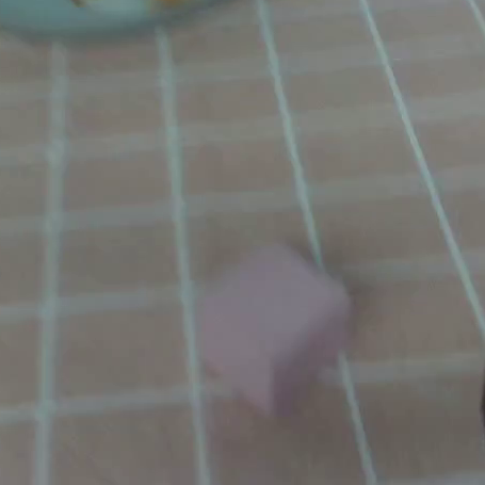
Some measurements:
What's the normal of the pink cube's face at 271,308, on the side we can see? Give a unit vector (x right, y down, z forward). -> [-0.04, -0.64, -0.77]
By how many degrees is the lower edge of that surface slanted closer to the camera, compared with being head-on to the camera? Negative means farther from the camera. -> 36
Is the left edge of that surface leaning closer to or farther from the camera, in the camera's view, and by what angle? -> Farther from the camera by 1 deg
